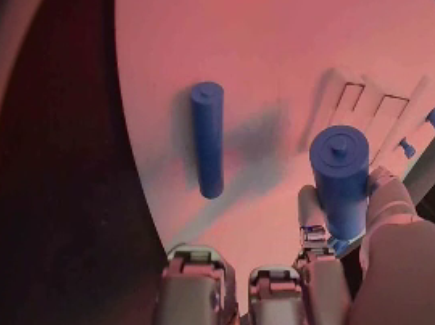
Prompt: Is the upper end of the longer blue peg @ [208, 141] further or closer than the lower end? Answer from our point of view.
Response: Closer

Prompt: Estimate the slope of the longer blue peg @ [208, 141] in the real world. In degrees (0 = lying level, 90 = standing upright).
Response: 2°

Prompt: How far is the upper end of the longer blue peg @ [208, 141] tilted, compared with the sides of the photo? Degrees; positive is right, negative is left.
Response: -3

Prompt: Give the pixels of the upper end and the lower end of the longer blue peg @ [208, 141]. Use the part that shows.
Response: [207, 82] and [213, 199]

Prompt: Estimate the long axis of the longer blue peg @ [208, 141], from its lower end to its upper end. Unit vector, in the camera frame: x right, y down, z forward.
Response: [-0.06, -0.75, -0.65]

